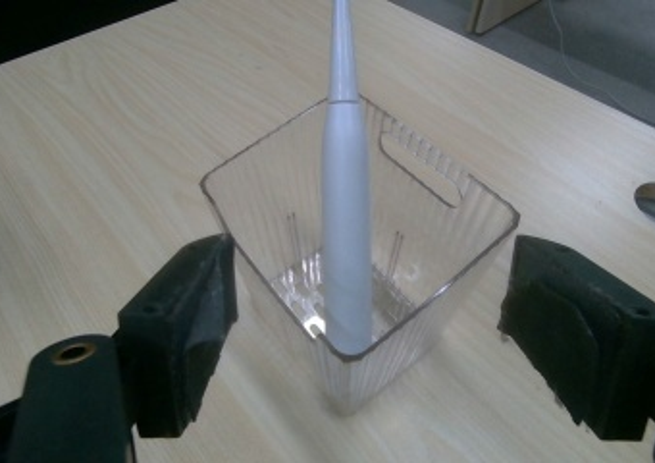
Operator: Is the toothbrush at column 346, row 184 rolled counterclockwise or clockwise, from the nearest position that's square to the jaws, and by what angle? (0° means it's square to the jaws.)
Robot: 2° counterclockwise
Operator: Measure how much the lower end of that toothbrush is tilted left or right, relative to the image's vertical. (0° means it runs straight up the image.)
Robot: 1° right
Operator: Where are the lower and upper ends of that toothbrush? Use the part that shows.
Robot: column 349, row 354 and column 342, row 0
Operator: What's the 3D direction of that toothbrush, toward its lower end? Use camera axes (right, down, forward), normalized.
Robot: [0.02, 1.00, 0.07]
